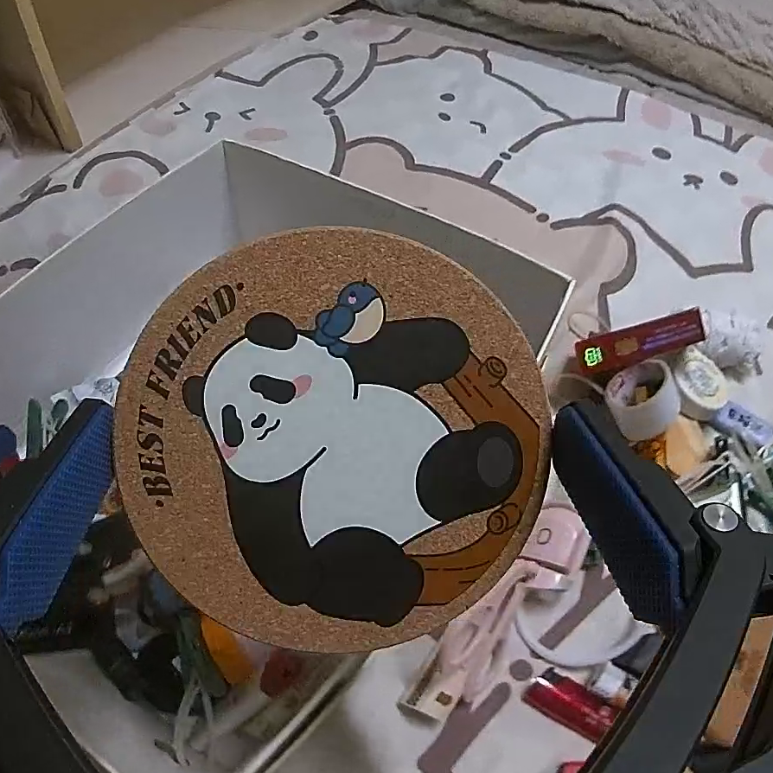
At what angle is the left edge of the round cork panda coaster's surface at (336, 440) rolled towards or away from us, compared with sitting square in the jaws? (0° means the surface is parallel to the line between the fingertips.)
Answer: 3 degrees towards
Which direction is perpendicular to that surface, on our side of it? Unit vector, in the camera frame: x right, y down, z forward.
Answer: (0.13, -0.08, -0.99)
